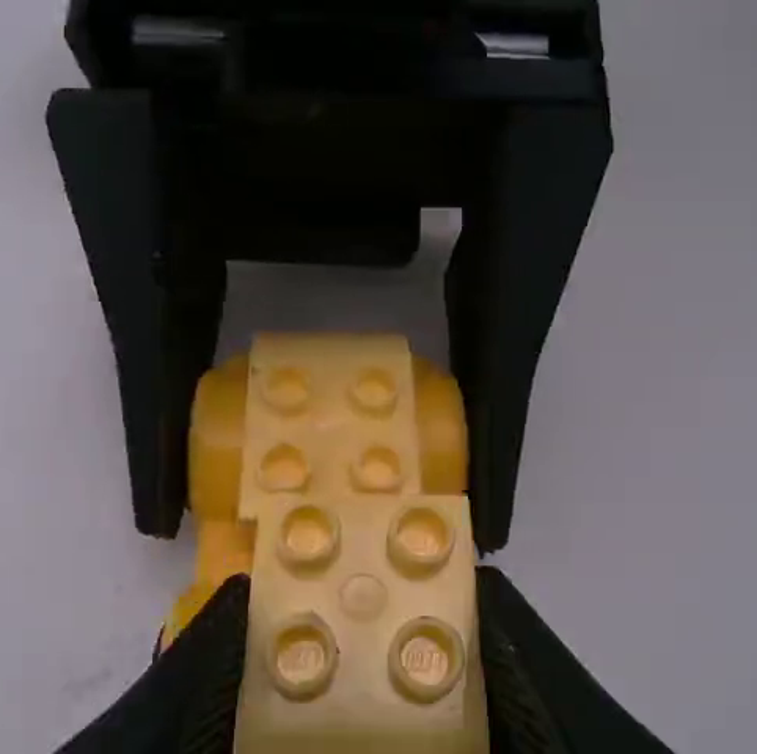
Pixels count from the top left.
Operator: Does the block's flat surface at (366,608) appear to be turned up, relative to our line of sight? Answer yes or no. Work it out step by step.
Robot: Normal (right, down, forward): [0.02, -0.53, -0.85]
Result: yes
